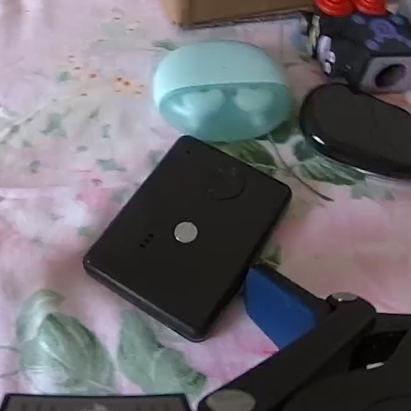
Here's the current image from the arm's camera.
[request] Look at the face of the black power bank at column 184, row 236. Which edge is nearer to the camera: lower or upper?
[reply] lower
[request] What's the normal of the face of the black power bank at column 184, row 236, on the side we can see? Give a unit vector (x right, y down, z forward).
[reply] (0.06, -0.50, -0.87)
